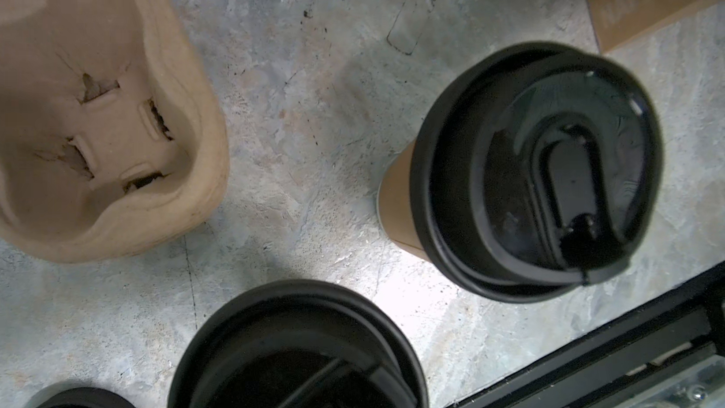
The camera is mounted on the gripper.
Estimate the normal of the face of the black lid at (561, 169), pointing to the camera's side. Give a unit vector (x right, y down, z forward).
(0.27, -0.09, -0.96)
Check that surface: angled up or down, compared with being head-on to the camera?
up
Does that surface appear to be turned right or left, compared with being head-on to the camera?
right
